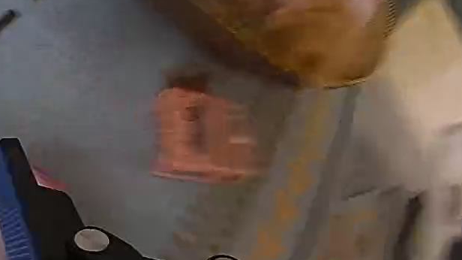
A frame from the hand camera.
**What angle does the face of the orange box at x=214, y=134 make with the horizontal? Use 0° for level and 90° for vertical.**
2 deg

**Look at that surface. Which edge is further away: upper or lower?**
The upper edge

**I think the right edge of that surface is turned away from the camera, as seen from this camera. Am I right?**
Yes

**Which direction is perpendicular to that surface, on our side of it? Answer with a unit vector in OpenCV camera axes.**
x=0.65, y=-0.30, z=-0.70

